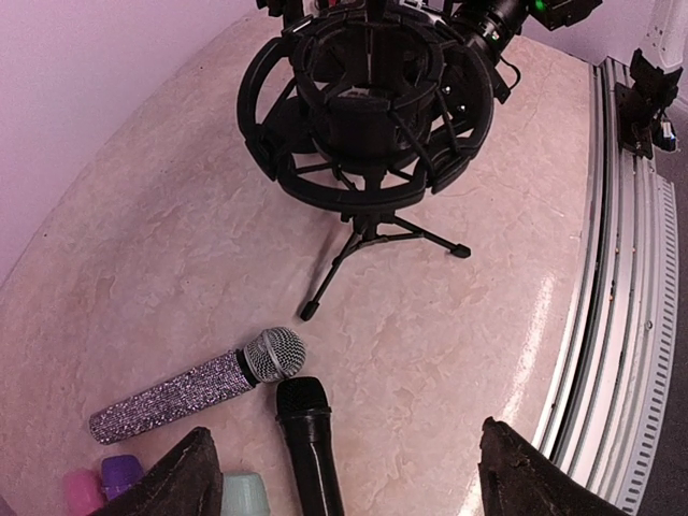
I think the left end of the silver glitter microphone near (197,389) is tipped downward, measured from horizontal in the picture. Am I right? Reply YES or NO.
YES

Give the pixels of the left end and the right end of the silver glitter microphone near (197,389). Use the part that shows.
(91,433) and (302,342)

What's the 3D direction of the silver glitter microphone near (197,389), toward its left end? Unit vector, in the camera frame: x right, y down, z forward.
x=-0.90, y=0.43, z=-0.10

